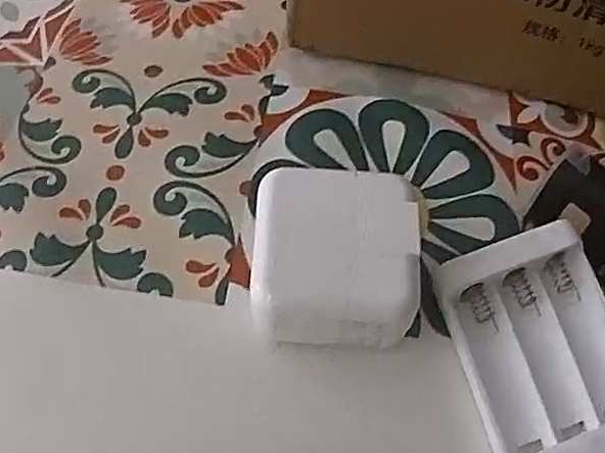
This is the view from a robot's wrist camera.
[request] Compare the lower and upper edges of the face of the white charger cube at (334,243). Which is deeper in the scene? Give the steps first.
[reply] Normal (right, down, forward): x=0.00, y=-0.45, z=-0.89
Result: Upper
